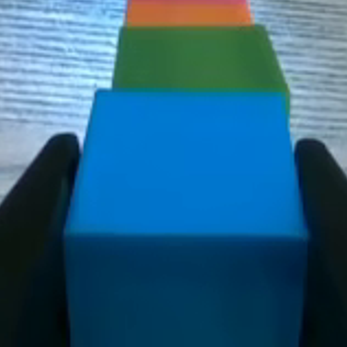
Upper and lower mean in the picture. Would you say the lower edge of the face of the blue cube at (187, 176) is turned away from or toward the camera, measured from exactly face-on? Toward the camera
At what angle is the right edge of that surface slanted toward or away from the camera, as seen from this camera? Away from the camera by 3°
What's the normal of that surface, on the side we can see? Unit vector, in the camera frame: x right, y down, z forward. (0.02, -0.72, -0.69)
